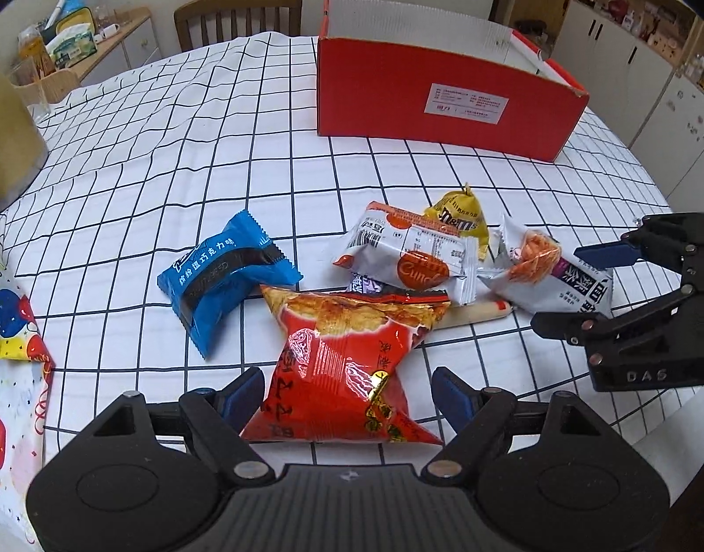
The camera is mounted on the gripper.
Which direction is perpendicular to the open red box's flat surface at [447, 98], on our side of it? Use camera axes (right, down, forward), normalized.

(0.03, 0.89, -0.45)

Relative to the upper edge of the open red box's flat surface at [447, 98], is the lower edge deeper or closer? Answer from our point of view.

deeper

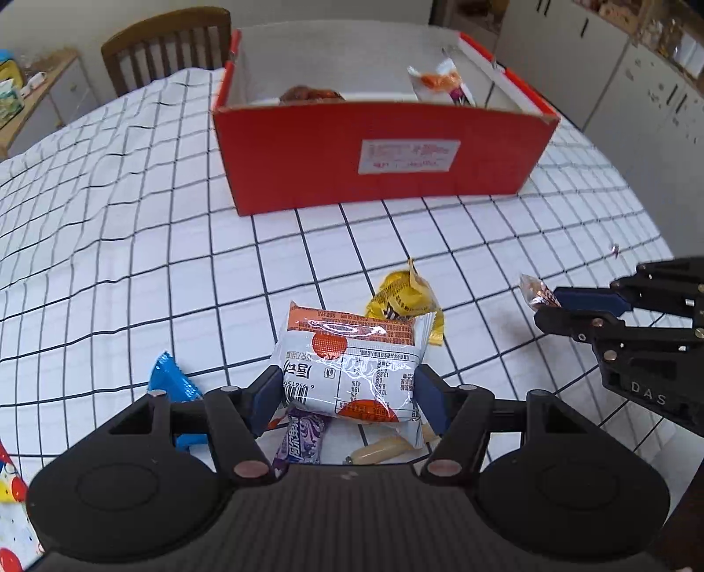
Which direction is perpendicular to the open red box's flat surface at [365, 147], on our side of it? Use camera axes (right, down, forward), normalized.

(0.18, 0.90, -0.40)

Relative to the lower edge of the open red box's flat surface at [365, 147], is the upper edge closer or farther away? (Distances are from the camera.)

closer

